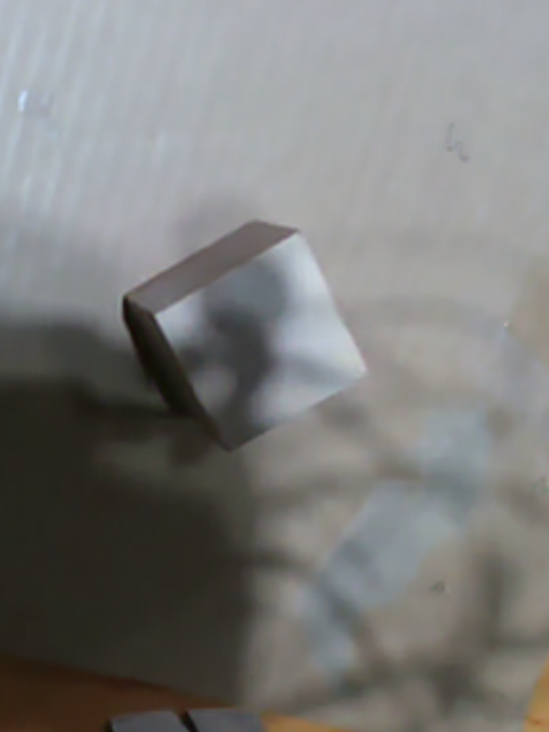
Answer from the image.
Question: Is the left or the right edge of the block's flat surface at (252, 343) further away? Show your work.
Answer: Normal (right, down, forward): (0.27, 0.18, -0.95)
Result: the right edge

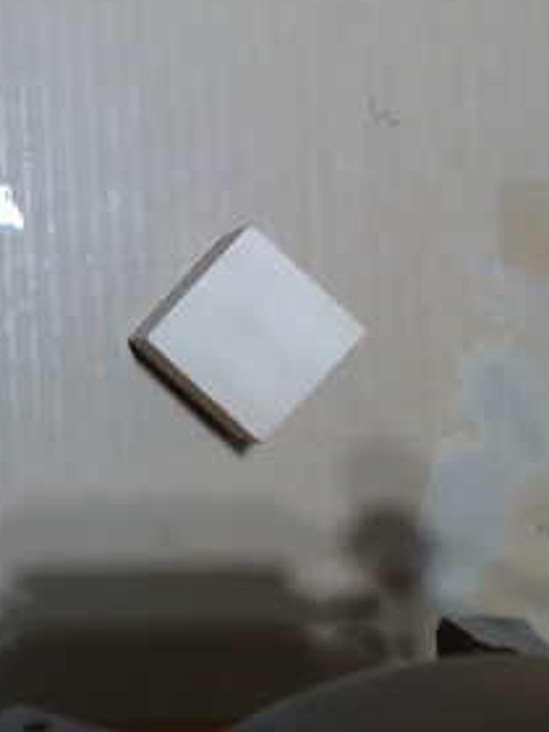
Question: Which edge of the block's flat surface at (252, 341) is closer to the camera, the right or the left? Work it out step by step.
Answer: Normal (right, down, forward): (0.19, 0.02, -0.98)
Result: the left edge

